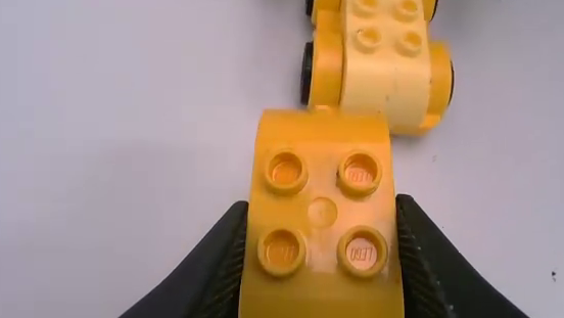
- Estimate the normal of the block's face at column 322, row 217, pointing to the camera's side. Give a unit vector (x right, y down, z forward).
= [-0.07, -0.36, -0.93]
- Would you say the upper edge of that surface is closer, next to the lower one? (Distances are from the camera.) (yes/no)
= No
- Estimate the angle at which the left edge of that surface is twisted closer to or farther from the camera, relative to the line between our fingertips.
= 1 degree closer
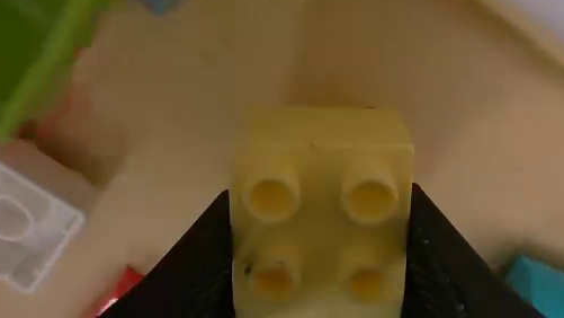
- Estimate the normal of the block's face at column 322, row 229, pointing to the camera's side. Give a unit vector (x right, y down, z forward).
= [-0.04, 0.33, -0.94]
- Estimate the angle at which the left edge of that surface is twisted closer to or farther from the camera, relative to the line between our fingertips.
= 2 degrees closer
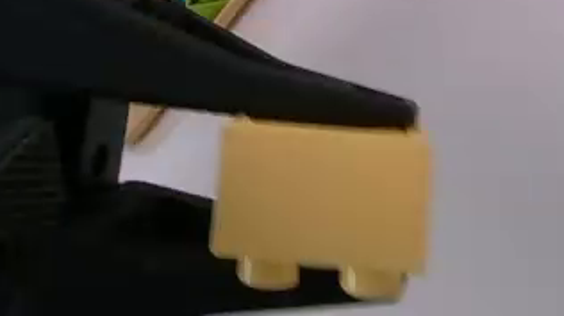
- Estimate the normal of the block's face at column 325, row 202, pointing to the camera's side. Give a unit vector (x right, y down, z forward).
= [-0.04, 0.13, -0.99]
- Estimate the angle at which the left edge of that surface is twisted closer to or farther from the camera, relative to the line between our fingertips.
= 2 degrees closer
